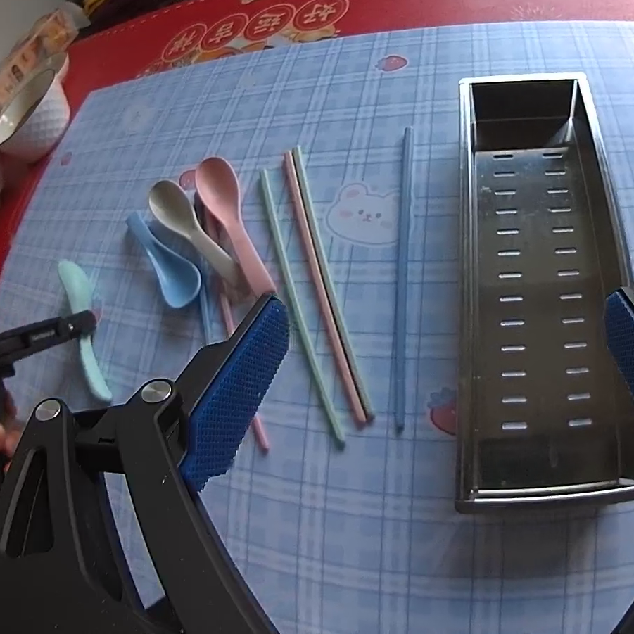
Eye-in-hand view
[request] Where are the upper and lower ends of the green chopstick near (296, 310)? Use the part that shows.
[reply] (262, 170) and (343, 446)
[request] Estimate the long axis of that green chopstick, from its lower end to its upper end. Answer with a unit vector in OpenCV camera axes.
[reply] x=-0.27, y=-0.87, z=0.41
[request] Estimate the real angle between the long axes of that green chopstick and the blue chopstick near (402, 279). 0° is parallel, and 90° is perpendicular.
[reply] 24 degrees
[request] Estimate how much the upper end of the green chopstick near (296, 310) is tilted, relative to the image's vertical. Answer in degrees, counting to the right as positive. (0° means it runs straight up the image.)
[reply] -16
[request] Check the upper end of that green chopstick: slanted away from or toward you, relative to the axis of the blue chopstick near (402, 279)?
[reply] Away
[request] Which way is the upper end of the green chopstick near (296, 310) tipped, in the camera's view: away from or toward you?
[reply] Away
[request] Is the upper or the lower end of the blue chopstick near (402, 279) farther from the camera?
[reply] Upper
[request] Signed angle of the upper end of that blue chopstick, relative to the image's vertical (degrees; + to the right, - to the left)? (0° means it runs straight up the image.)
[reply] 2
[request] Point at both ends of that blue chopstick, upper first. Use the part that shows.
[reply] (409, 126) and (398, 432)
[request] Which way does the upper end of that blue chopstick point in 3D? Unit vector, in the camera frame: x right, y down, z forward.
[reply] x=0.12, y=-0.96, z=0.27
